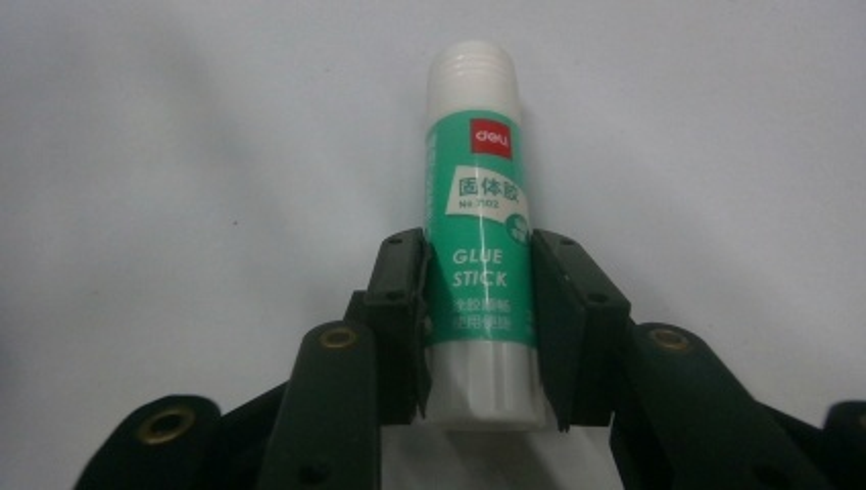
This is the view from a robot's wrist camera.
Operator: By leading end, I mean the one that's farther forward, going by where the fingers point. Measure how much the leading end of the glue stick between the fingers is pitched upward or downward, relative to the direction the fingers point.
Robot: 46 degrees up
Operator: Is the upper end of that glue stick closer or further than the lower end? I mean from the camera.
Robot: Further
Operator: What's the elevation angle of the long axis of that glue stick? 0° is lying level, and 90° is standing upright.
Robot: 0 degrees
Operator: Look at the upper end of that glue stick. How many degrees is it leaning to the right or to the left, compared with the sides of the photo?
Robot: 4 degrees left
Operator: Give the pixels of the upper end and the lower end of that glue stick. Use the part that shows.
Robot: <462, 42> and <491, 429>
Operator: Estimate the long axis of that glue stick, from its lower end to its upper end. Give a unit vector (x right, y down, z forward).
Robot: (-0.02, -0.89, 0.45)
